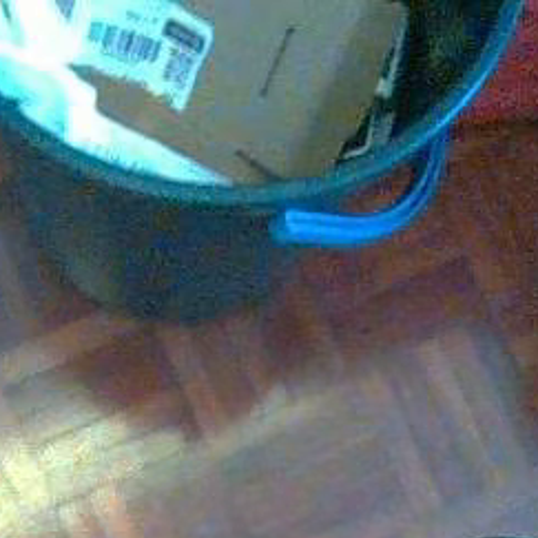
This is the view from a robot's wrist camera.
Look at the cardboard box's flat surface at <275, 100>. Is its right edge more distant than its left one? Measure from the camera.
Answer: No.
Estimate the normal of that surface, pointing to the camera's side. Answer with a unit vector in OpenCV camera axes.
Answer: [-0.49, 0.11, -0.87]
